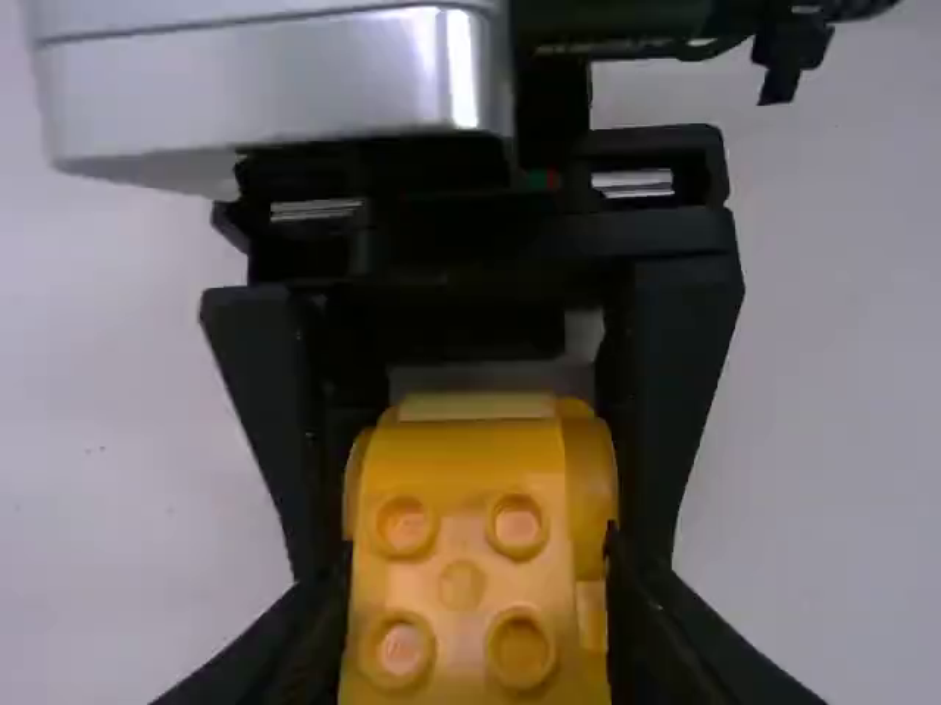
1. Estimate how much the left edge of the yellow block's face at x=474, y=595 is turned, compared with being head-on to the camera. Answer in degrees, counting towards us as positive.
-2
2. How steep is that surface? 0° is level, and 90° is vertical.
10°.
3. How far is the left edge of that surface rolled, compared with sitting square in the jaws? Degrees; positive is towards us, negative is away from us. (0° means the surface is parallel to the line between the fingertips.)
-1
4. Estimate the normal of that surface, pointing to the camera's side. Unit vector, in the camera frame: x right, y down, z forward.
[-0.04, -0.41, -0.91]
